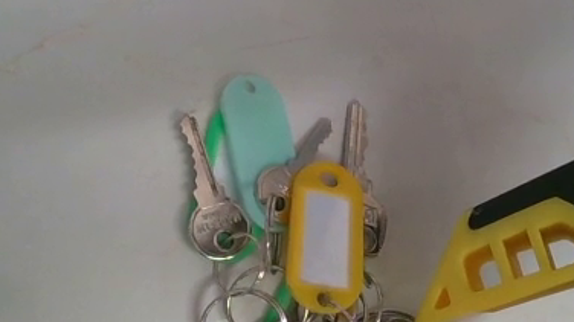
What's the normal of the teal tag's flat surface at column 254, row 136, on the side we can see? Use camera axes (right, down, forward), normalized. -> x=0.40, y=-0.23, z=-0.89
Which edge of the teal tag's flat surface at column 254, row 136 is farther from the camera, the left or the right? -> right
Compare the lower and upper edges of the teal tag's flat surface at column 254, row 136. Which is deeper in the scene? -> upper
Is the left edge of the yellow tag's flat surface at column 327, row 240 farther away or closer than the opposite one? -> closer
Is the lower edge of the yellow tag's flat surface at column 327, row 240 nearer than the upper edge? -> yes
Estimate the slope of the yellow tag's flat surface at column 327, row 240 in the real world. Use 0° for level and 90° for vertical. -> 16 deg
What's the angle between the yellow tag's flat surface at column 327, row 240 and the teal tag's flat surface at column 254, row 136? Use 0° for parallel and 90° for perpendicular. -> 14 deg
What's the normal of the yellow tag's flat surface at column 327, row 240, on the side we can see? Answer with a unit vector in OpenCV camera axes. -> x=0.28, y=-0.44, z=-0.85
